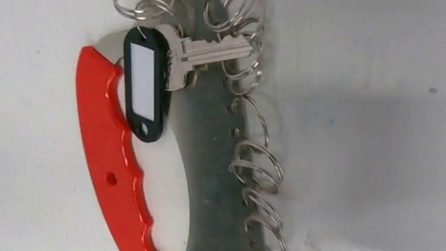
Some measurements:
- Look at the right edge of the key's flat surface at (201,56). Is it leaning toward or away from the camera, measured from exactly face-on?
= Toward.
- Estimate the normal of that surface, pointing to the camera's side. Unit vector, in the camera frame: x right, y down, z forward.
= x=-0.42, y=0.15, z=-0.90
